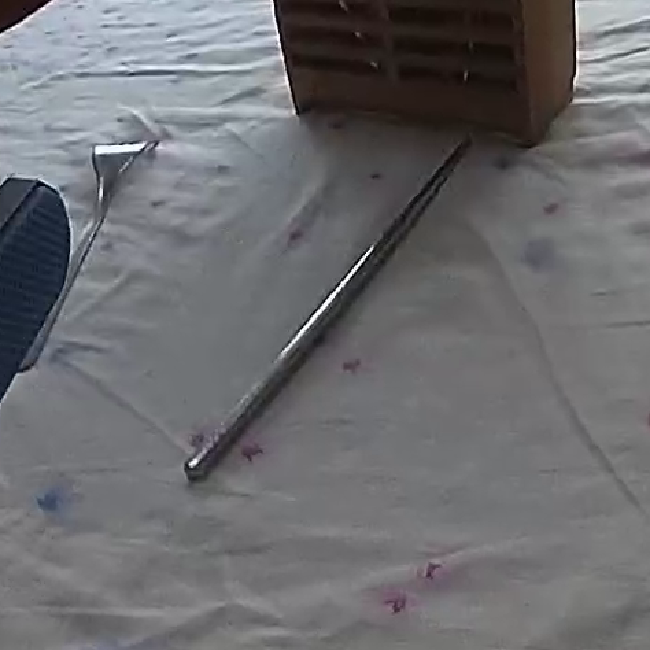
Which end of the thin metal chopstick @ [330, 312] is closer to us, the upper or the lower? lower
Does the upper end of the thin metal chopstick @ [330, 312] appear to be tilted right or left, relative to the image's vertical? right
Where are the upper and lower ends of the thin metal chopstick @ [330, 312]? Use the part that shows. [469, 138] and [186, 478]
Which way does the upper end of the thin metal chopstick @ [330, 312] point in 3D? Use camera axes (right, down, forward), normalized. x=0.49, y=-0.61, z=0.62
